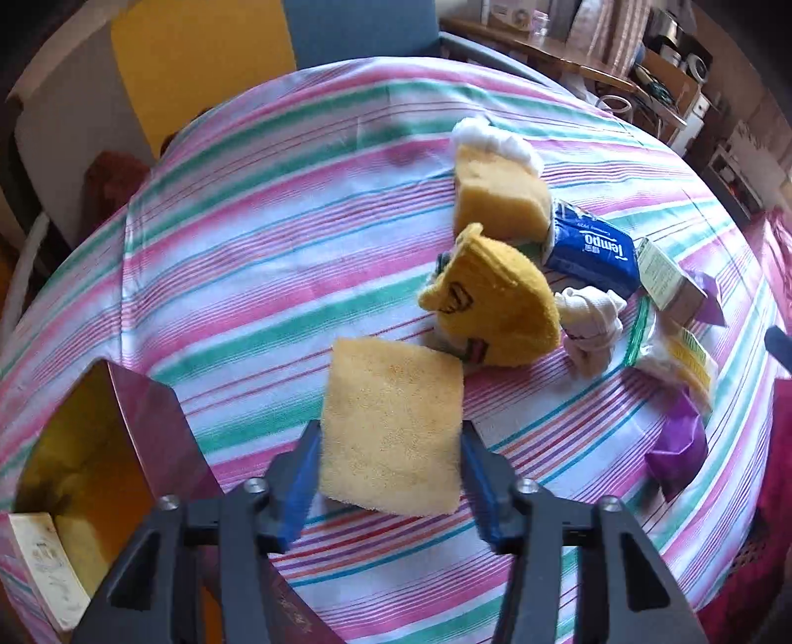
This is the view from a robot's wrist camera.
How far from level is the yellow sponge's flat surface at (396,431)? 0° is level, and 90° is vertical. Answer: 2°
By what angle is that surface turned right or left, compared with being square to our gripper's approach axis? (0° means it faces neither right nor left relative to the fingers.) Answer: left by 1°
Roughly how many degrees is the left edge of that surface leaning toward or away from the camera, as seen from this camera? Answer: toward the camera by 2°
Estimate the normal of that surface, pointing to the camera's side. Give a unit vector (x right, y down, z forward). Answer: x=0.03, y=-0.45, z=-0.89
